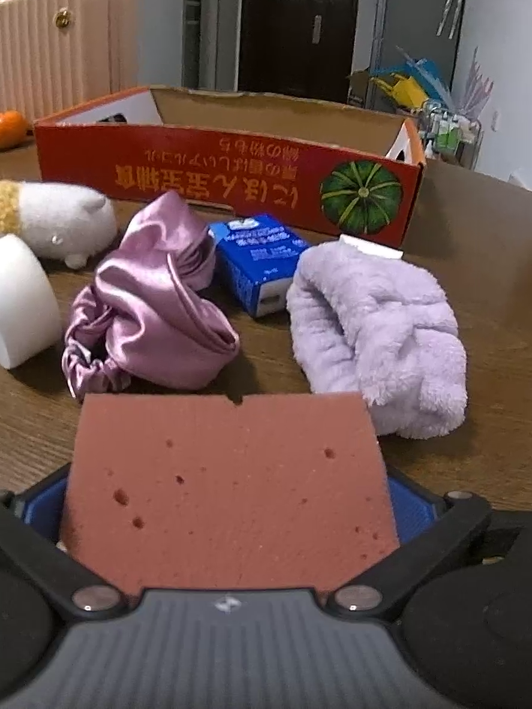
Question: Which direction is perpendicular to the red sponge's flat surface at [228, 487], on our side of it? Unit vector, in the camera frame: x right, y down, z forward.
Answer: [0.12, -0.69, -0.71]

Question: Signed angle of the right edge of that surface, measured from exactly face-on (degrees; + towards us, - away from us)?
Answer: -4

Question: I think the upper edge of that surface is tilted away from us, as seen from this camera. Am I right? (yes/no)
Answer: yes

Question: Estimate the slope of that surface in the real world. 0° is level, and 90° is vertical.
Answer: 4 degrees

